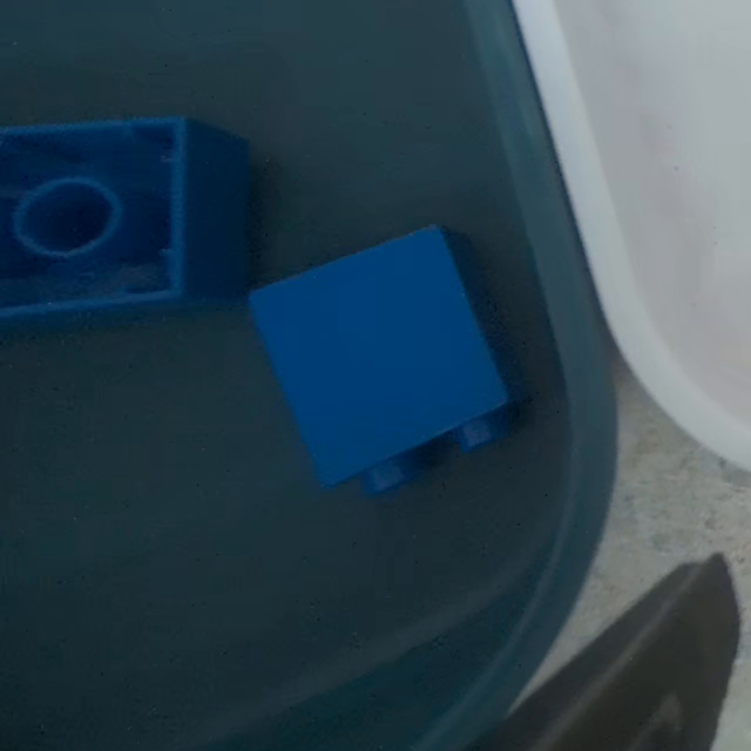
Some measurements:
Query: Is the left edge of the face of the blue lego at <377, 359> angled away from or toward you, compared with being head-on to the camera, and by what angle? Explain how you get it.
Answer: Normal (right, down, forward): x=-0.36, y=0.00, z=-0.93
Result: Away by 21 degrees.
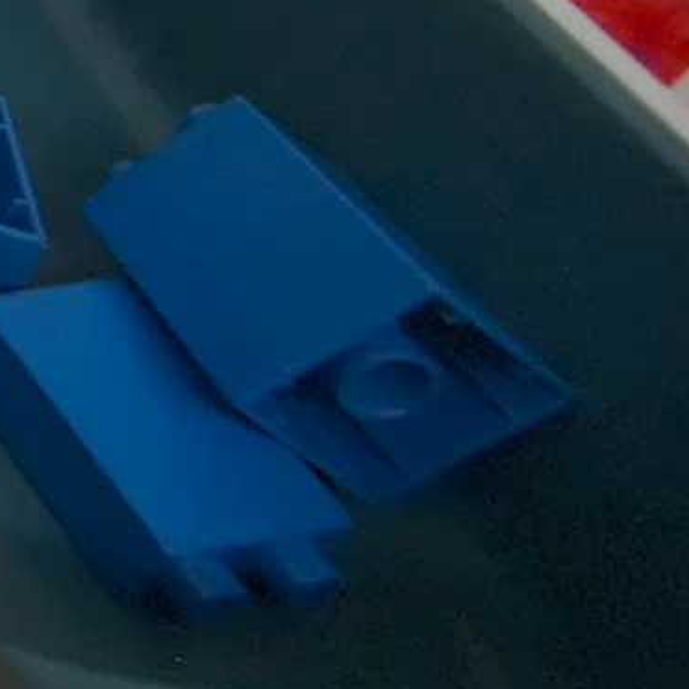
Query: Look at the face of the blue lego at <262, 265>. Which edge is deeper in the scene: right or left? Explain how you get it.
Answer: Normal (right, down, forward): x=-0.42, y=-0.29, z=-0.86
Result: Left.
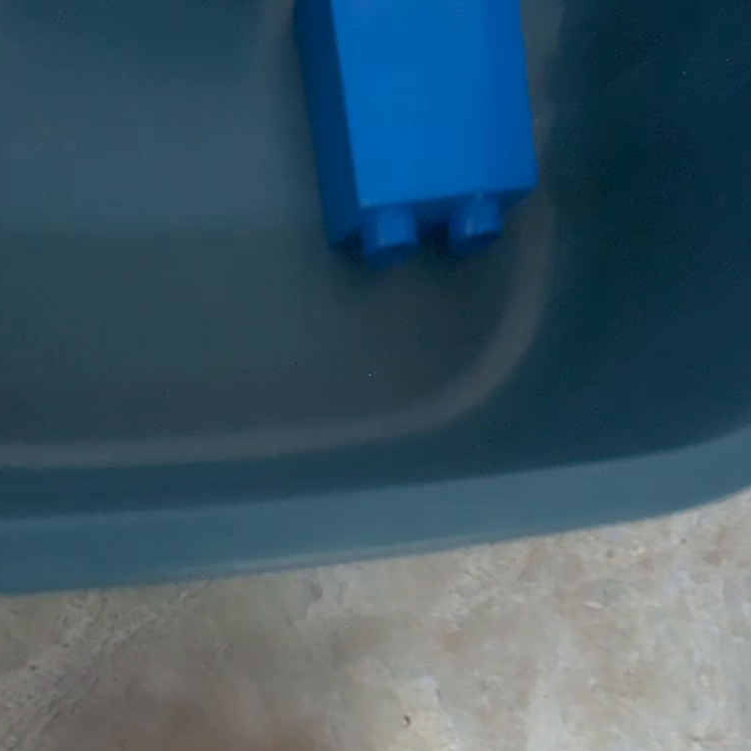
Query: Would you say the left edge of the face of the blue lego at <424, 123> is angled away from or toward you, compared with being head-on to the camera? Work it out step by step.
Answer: Normal (right, down, forward): x=0.34, y=-0.20, z=-0.92
Result: Toward.
